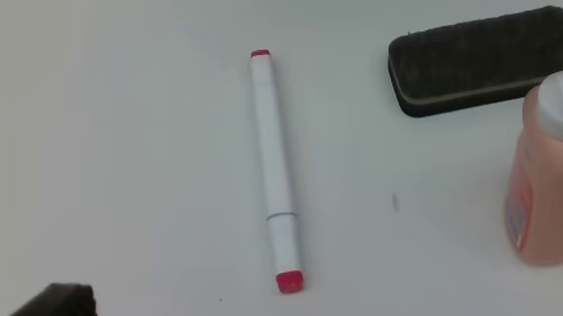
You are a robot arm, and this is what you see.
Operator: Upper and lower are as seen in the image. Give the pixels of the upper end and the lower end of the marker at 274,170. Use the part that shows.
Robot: 259,50 and 290,293
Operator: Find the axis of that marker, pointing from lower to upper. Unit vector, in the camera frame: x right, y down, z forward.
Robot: (-0.11, -0.81, 0.58)
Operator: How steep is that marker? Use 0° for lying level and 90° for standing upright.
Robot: 1°
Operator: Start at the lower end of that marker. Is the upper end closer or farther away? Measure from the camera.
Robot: Farther away
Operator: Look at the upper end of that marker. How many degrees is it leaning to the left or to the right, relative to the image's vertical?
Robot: 7° left
